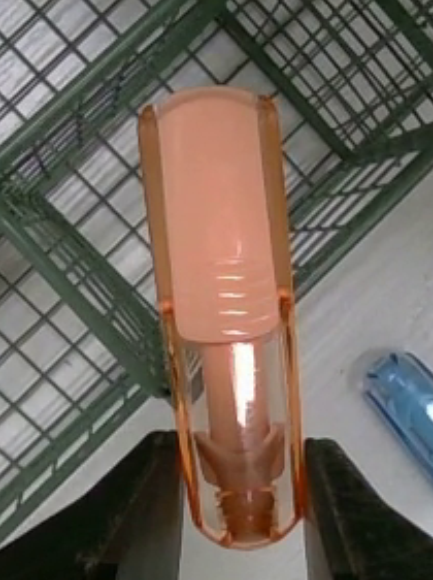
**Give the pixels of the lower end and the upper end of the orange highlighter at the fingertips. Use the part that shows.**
252,548 and 201,88

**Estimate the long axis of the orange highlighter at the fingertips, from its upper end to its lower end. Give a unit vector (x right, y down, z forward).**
x=0.11, y=0.99, z=-0.12

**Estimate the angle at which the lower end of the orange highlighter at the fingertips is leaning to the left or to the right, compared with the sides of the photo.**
Right by 6°

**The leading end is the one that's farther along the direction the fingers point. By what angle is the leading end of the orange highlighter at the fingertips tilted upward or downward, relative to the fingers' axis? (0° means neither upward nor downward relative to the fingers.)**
Up by 38°

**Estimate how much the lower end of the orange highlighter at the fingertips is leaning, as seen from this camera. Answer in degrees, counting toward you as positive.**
5

